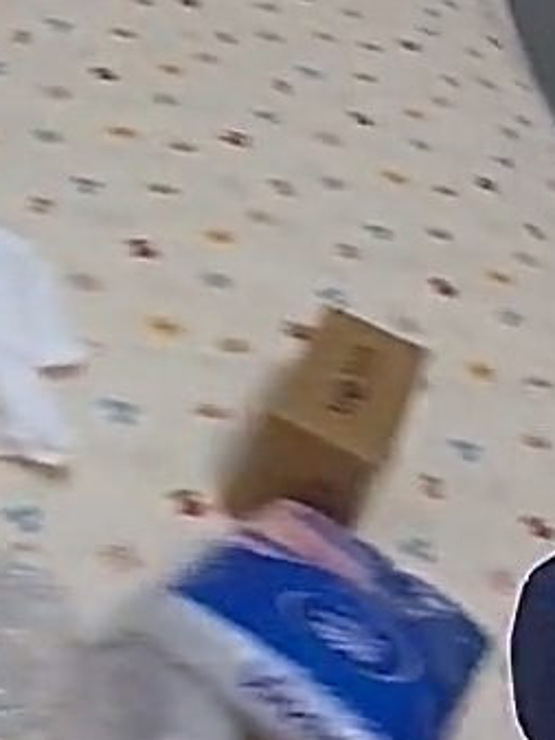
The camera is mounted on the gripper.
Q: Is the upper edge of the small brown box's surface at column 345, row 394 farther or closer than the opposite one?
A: Farther.
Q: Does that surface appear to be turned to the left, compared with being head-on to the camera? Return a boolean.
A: False
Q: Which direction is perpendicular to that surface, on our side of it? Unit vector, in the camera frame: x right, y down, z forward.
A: x=0.34, y=-0.71, z=-0.61
